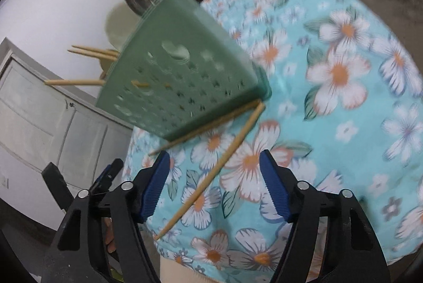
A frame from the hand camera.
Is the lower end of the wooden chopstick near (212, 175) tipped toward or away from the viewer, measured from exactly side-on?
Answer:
Away.
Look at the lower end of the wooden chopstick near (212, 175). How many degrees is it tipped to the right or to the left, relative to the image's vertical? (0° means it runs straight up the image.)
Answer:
Left by 38°.
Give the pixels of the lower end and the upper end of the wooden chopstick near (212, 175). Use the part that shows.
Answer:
(155, 240) and (264, 103)
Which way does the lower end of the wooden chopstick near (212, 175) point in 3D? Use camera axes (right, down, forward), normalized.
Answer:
[-0.57, 0.80, 0.21]
